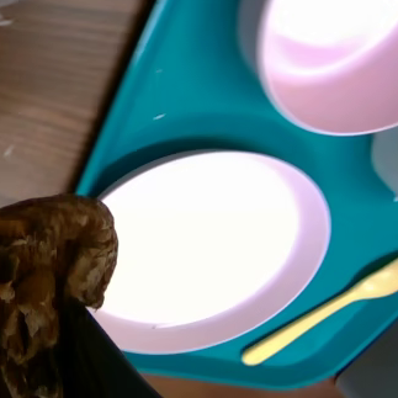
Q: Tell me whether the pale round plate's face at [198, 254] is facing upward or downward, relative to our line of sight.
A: Down
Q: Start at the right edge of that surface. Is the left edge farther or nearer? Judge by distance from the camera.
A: Nearer
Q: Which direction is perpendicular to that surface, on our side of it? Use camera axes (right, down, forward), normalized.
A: [0.38, 0.55, -0.74]
